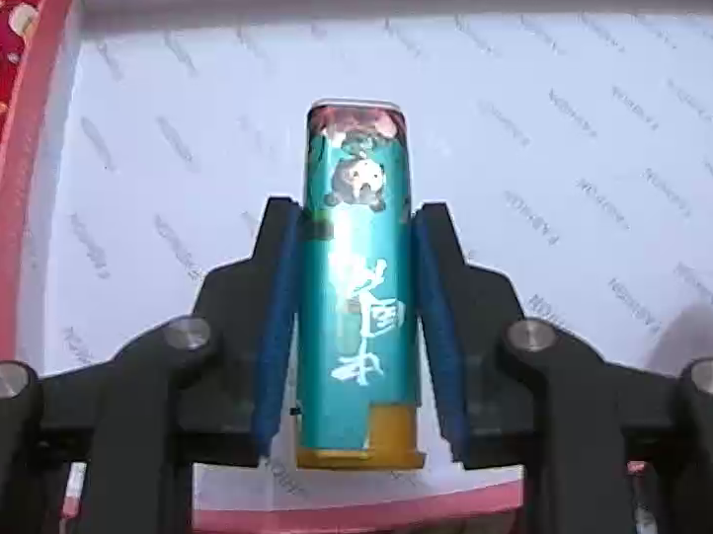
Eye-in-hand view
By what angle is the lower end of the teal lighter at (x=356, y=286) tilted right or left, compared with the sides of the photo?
left by 1°

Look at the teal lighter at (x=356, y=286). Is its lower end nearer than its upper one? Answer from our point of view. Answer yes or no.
yes

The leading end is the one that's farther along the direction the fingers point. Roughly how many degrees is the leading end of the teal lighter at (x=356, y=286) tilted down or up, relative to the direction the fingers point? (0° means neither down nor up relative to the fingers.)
up by 39°

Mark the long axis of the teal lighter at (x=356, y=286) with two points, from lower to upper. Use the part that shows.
(x=352, y=469) and (x=360, y=101)

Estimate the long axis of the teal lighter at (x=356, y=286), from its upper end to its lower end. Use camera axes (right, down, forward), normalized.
x=-0.02, y=0.96, z=-0.28

